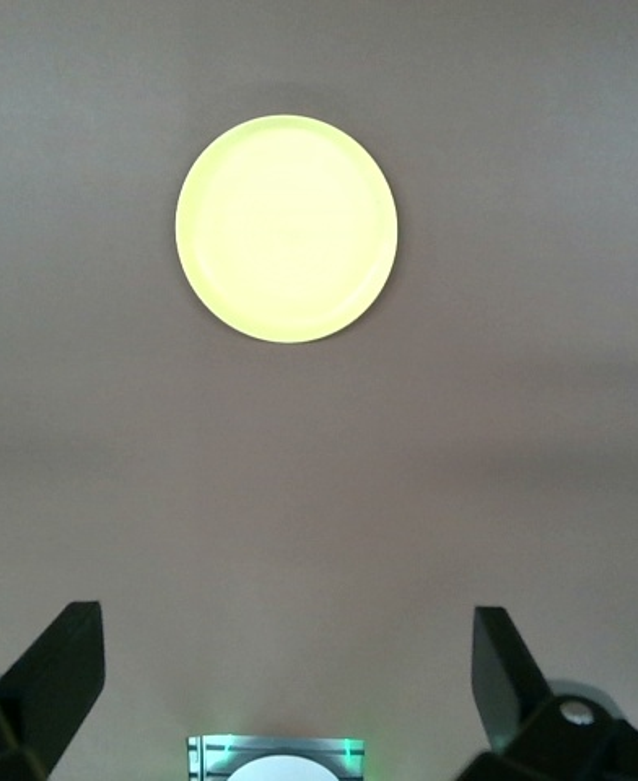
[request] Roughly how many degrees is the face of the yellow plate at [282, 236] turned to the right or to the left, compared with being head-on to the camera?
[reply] 5 degrees left.
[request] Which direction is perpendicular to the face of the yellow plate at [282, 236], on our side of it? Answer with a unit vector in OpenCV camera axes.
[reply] x=-0.03, y=0.26, z=-0.96
